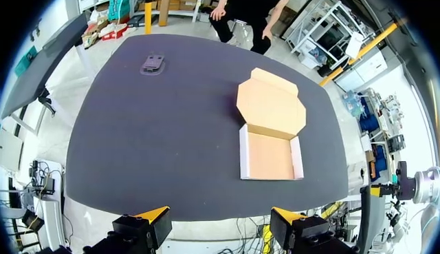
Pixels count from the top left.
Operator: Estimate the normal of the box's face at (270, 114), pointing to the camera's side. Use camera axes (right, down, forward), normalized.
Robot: x=0.27, y=-0.11, z=-0.96
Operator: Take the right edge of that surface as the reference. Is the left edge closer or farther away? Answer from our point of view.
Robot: closer
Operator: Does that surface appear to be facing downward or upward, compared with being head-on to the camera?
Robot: upward
